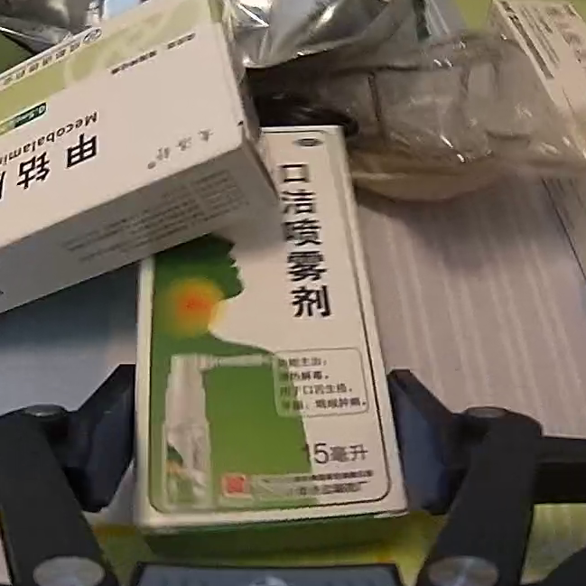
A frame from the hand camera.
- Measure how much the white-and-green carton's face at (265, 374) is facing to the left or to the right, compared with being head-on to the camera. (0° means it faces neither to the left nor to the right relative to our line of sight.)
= 0 deg
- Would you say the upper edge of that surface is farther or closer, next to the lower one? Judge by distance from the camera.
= farther
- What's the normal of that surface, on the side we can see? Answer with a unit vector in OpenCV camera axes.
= [0.03, -0.51, -0.86]
